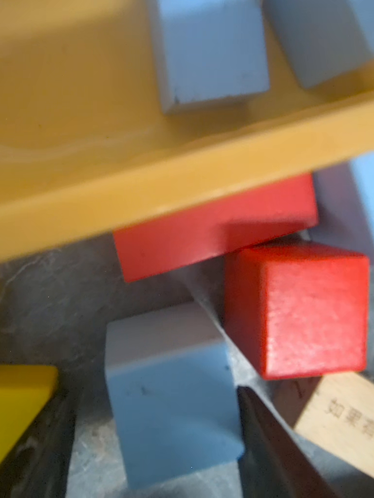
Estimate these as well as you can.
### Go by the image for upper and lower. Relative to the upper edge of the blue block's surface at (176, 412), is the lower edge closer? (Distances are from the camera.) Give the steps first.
Normal (right, down, forward): x=0.22, y=0.13, z=-0.97
Result: no

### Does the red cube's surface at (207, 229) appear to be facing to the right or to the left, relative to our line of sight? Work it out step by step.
Normal (right, down, forward): x=0.21, y=0.21, z=-0.95
Result: to the right

